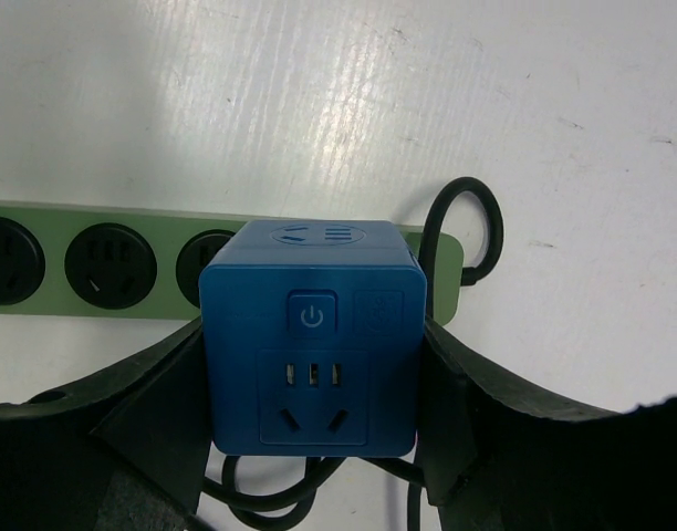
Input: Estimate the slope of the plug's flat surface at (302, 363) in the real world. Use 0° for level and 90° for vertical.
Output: 8°
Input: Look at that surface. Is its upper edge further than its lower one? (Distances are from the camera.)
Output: No
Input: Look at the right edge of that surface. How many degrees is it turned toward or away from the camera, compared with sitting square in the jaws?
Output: 0°
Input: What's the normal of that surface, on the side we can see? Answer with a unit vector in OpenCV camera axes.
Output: x=0.01, y=0.25, z=-0.97
